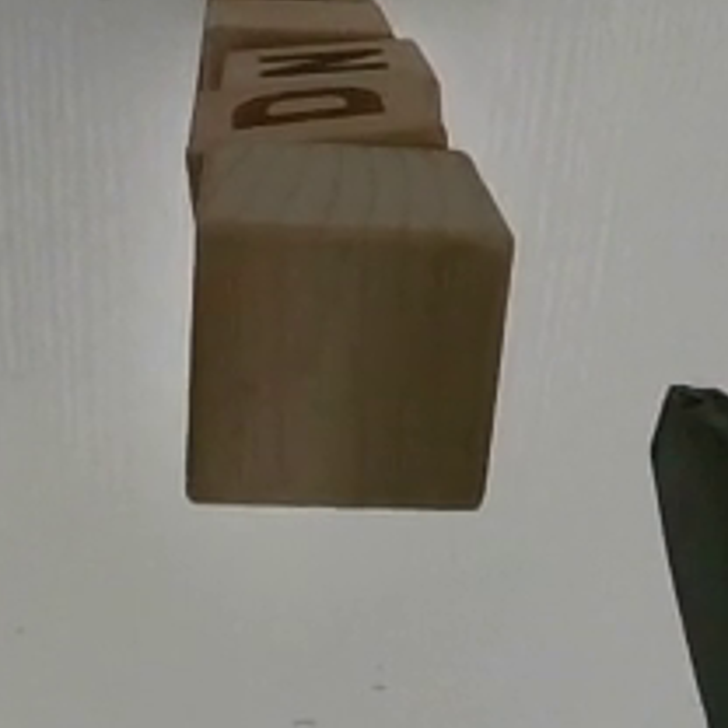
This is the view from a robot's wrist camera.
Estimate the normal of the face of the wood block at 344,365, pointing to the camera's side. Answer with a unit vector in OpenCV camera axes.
[0.06, 0.37, -0.93]

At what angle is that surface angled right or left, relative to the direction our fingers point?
Right by 2°.

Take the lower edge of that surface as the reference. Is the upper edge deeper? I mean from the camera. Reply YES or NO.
NO

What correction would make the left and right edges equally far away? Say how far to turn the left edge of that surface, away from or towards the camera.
Turn it away from the camera by 3°.

